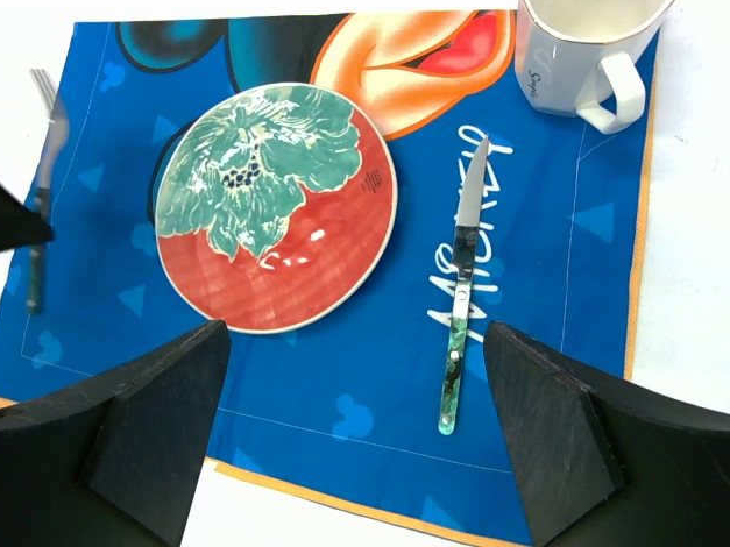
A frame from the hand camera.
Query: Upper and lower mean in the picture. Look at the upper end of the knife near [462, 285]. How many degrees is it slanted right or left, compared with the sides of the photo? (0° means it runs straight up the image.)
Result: 6° right.
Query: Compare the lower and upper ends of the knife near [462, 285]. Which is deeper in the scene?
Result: Upper.
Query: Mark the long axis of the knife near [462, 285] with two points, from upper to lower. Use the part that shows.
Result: [476, 136] and [447, 435]
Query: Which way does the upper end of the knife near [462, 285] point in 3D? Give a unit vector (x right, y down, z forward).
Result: (0.13, -0.98, 0.16)
